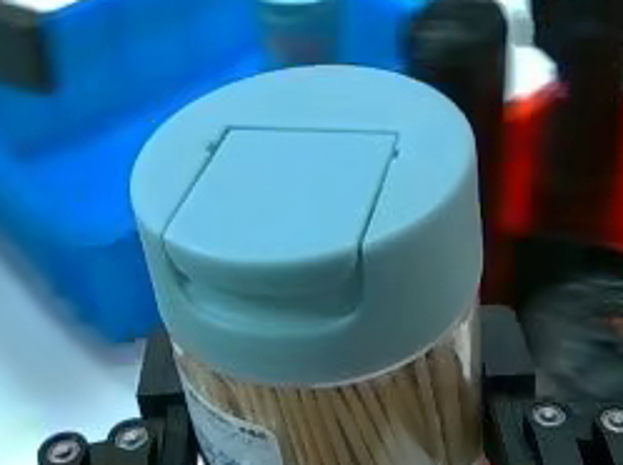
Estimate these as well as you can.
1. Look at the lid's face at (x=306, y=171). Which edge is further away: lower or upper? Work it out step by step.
Normal (right, down, forward): (-0.07, -0.76, -0.65)
Result: the upper edge
